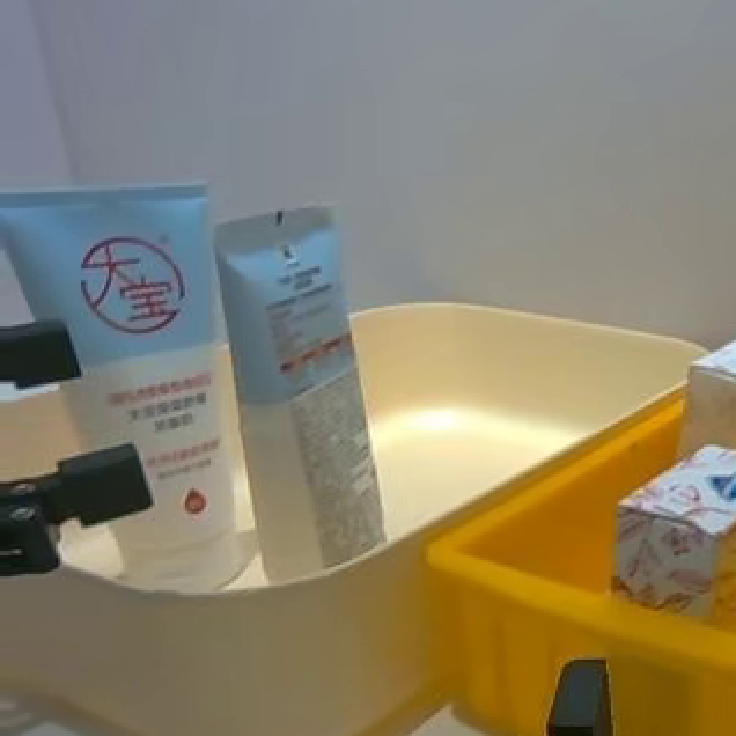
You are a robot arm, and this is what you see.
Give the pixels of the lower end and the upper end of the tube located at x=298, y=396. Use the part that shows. x=331, y=571 and x=264, y=209
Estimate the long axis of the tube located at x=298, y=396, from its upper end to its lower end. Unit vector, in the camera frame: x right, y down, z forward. [0.12, 0.97, 0.20]
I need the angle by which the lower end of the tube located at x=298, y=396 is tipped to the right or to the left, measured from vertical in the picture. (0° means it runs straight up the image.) 11 deg to the right
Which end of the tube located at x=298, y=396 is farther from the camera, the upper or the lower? the lower end
